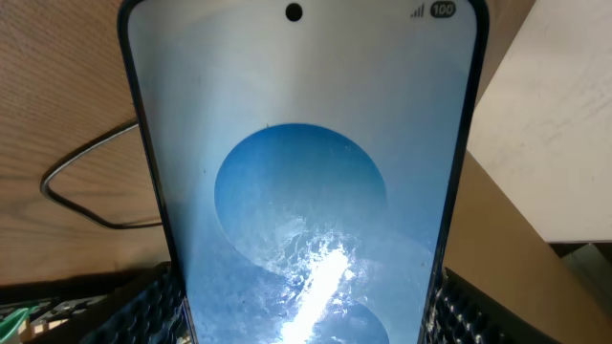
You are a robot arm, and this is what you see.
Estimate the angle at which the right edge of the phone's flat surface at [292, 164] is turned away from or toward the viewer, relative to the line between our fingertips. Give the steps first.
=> Normal (right, down, forward): (-0.04, 0.37, -0.93)
Line between the fingertips: (1.00, 0.01, -0.01)
Result: Toward by 2°
